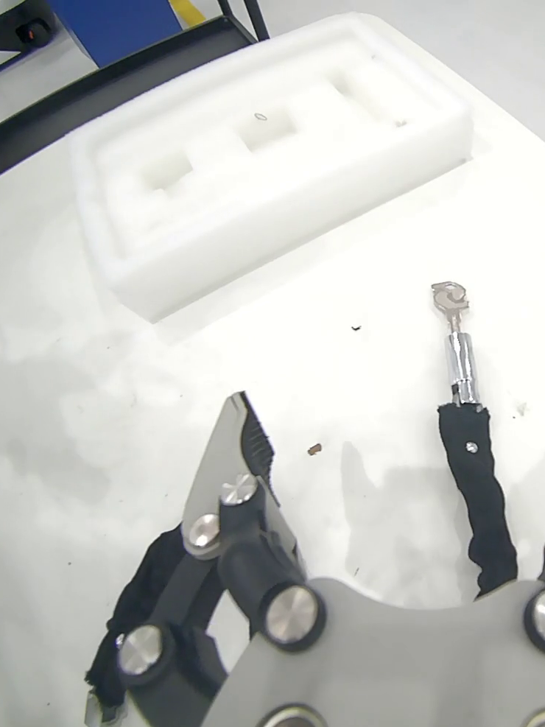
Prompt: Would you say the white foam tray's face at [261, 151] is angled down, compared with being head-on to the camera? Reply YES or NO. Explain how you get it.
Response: Normal (right, down, forward): [-0.44, -0.39, -0.81]
Result: NO

